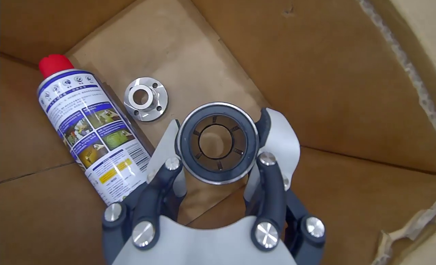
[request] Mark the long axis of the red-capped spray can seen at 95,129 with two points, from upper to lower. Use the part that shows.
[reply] 50,55 and 136,190
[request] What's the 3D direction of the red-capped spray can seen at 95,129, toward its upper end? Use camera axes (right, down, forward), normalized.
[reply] x=-0.58, y=-0.82, z=-0.05
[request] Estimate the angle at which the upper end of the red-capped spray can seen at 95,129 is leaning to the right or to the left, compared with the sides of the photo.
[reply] 33 degrees to the left
